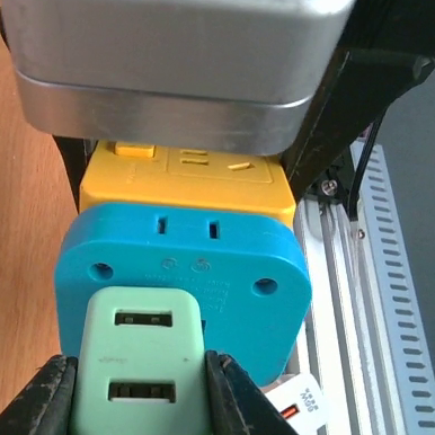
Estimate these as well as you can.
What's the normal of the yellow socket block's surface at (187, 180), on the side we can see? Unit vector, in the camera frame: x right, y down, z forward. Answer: [0.16, -0.78, -0.60]
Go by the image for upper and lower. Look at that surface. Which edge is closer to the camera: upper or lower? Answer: lower
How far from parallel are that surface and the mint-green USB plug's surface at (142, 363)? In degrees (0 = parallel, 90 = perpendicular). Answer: 1 deg
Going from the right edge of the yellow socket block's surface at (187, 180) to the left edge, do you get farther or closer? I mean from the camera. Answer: closer
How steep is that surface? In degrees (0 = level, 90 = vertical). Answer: 31 deg
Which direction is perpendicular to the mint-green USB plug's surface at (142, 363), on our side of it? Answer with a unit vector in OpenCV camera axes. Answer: [0.14, -0.78, -0.61]
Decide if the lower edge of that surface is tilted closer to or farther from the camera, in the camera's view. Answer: closer
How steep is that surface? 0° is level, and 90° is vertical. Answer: 31 deg
